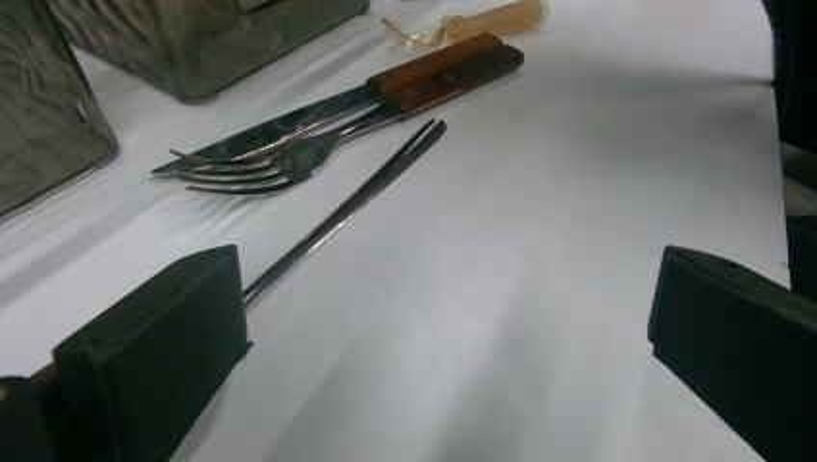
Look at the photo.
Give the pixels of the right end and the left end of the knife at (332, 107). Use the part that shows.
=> (500, 36) and (159, 180)
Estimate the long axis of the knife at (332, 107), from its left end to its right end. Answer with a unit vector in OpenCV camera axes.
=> x=0.75, y=-0.48, z=0.45
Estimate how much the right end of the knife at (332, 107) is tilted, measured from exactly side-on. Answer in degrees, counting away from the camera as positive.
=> 30
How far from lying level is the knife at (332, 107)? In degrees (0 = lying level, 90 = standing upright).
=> 3°.
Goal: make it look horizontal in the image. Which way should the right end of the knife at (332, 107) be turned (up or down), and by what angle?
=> Turn it 23° down.
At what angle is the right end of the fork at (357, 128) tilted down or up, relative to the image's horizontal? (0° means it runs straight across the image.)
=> 26° up.
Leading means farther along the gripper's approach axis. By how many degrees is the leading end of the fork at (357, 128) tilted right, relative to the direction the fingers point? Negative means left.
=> 52
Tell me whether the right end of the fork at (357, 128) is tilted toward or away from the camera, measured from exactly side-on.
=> Away from the camera.
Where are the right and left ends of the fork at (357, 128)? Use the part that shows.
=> (521, 50) and (194, 207)
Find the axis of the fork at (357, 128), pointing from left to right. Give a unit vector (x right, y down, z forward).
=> x=0.74, y=-0.49, z=0.45
